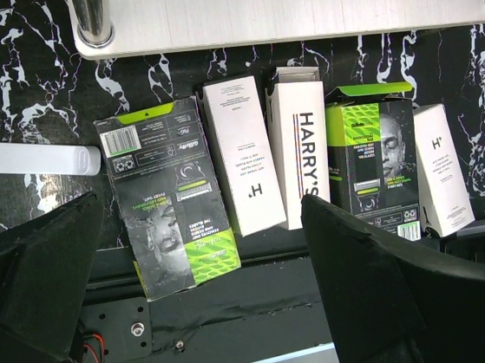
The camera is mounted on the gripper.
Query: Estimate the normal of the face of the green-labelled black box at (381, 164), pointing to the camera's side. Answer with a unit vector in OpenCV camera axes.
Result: x=0.35, y=0.11, z=-0.93
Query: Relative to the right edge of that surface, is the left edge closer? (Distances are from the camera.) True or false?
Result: true
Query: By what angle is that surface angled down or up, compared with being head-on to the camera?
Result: down by 5°
